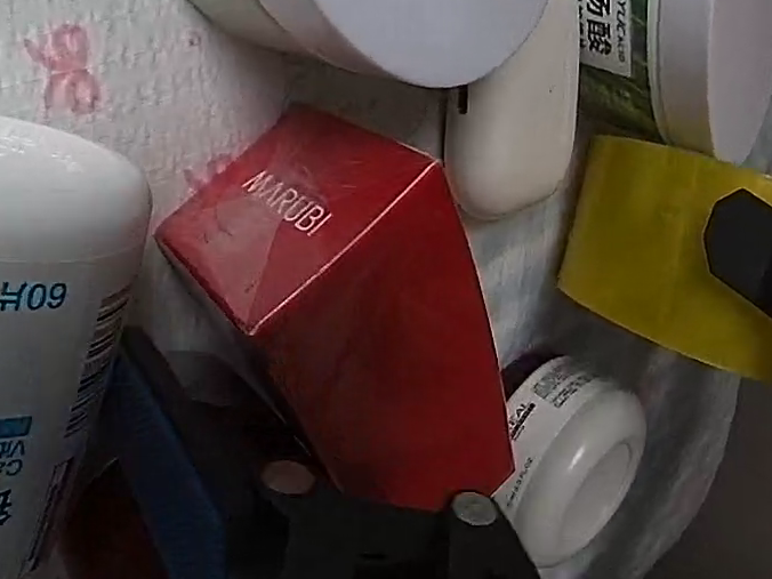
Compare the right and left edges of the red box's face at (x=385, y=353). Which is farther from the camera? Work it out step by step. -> Normal (right, down, forward): (0.57, 0.37, -0.73)
Result: the right edge
